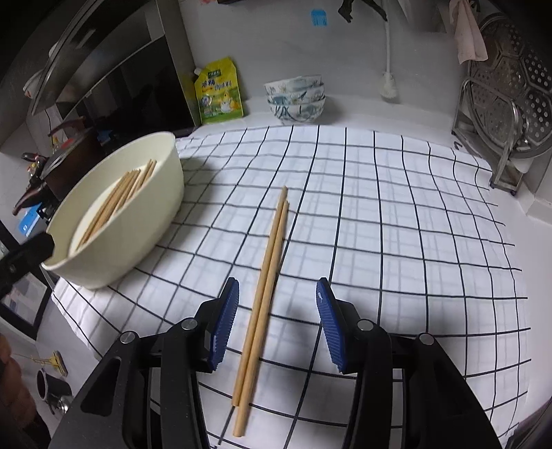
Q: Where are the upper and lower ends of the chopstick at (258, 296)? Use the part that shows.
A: (284, 185) and (234, 406)
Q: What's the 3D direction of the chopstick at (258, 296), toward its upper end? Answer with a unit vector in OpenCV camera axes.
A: (0.18, -0.75, 0.63)
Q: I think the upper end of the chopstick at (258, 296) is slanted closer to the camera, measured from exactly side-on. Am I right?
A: Nope.
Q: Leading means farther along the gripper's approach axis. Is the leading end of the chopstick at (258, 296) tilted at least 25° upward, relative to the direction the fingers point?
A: Yep.
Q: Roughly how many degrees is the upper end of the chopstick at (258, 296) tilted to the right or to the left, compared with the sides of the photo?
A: Right by 13°.
